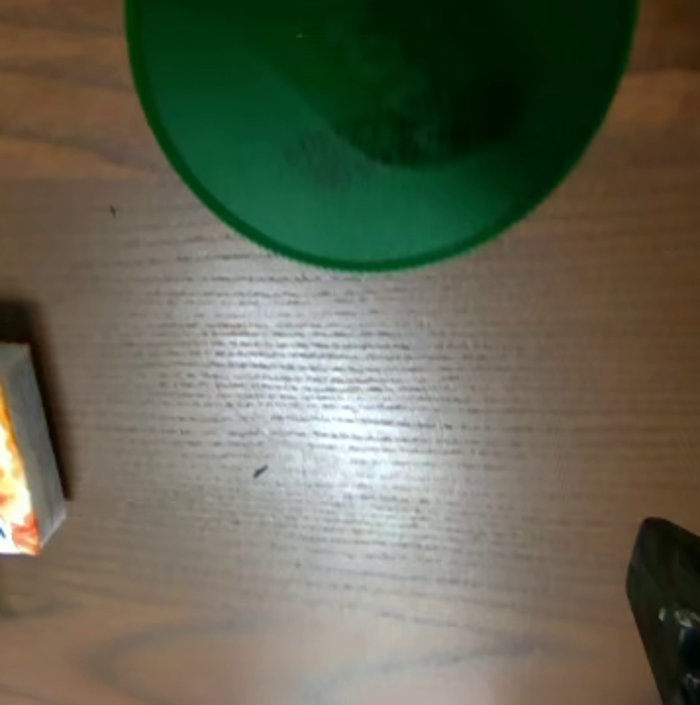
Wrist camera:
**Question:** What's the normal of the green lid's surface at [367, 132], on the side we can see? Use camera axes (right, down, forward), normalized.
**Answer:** [-0.07, 0.47, -0.88]

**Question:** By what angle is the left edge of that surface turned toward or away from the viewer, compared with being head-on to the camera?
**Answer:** 2 degrees away from the viewer

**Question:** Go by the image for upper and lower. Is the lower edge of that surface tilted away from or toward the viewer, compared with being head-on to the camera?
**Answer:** away from the viewer

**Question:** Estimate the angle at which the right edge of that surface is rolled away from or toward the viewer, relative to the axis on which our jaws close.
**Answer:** 8 degrees toward the viewer

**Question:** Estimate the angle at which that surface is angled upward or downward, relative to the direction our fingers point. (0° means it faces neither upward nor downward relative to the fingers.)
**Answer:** 4 degrees downward

